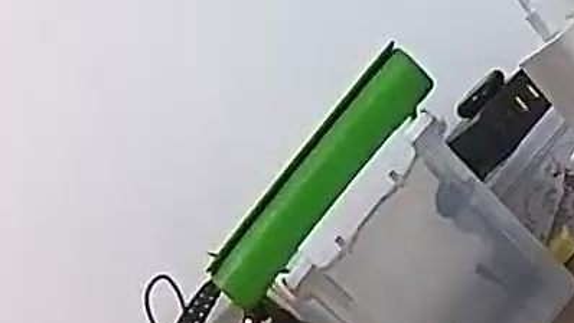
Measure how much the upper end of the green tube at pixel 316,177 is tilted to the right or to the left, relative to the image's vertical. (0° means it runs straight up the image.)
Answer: Right by 39 deg
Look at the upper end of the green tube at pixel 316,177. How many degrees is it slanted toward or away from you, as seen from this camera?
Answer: Toward by 1 deg
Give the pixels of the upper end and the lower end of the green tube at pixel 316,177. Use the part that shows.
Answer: 415,62 and 224,296
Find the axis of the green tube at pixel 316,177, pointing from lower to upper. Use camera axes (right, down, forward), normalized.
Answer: [0.67, -0.74, -0.02]
